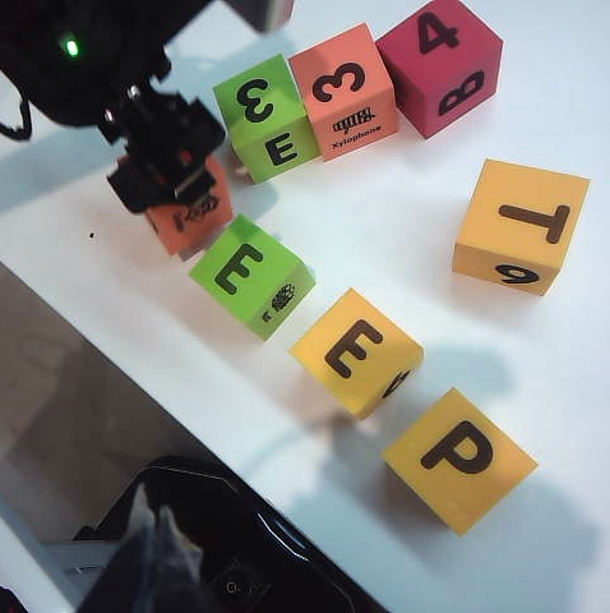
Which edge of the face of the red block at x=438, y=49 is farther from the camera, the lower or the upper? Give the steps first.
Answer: Normal (right, down, forward): [-0.20, -0.23, -0.95]
Result: The upper edge
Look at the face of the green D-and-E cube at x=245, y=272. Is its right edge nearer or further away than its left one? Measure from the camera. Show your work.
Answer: Normal (right, down, forward): [-0.17, -0.25, -0.95]
Result: Nearer
